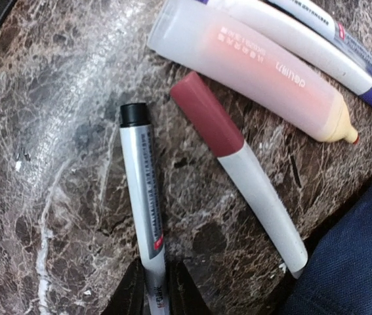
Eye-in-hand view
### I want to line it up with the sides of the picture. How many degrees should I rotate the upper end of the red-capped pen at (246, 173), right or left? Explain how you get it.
Ends: upper (180, 80); lower (303, 274)
Result: turn it 33 degrees right

